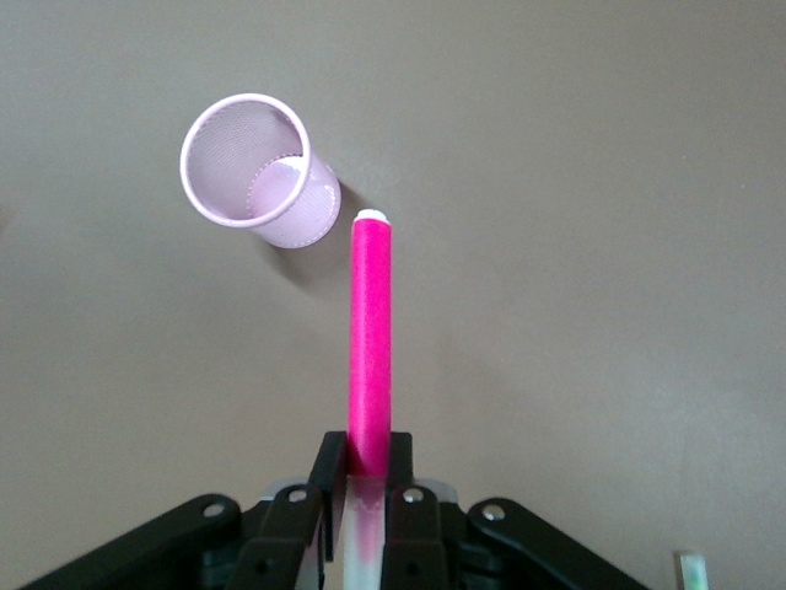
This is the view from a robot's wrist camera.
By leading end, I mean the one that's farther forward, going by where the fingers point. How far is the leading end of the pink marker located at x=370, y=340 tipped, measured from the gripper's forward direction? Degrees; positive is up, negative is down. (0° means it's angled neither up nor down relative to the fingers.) 64
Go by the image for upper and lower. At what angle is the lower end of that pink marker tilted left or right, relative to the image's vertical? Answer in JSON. {"direction": "left", "degrees": 1}
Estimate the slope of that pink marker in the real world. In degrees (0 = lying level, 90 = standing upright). 16°
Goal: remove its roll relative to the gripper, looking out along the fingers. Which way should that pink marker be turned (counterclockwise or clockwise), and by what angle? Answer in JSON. {"turn": "counterclockwise", "degrees": 1}
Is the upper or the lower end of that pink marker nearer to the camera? lower
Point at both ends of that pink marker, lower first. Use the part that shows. x=368, y=476 and x=372, y=211
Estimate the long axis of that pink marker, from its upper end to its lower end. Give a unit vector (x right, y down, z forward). x=0.00, y=0.93, z=-0.36
